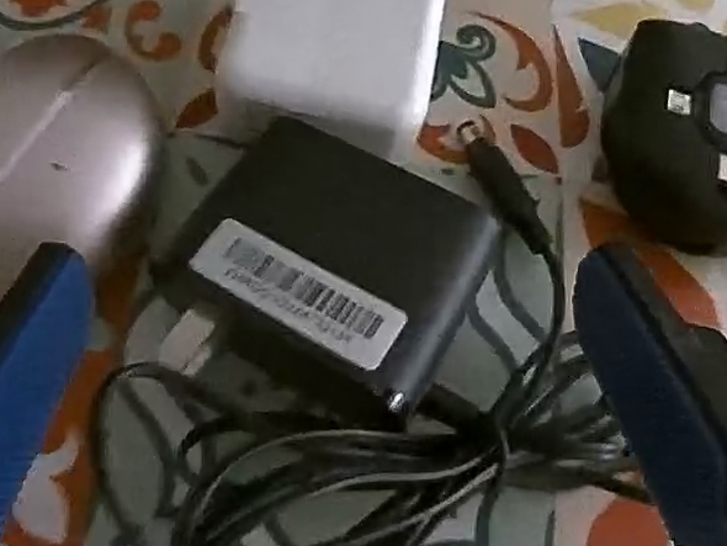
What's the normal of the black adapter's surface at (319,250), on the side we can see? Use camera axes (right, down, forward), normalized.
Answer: x=0.02, y=-0.43, z=-0.90
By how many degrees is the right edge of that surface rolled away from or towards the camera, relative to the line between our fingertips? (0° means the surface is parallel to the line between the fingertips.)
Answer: towards the camera by 1°
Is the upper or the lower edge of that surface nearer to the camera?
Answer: the lower edge
